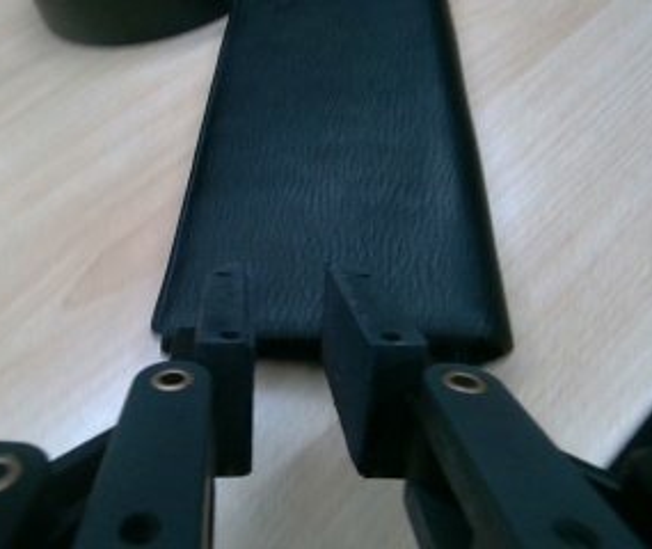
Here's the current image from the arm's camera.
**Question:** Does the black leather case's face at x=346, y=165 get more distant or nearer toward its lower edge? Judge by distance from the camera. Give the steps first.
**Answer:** Normal (right, down, forward): [-0.04, -0.54, -0.84]
Result: Nearer.

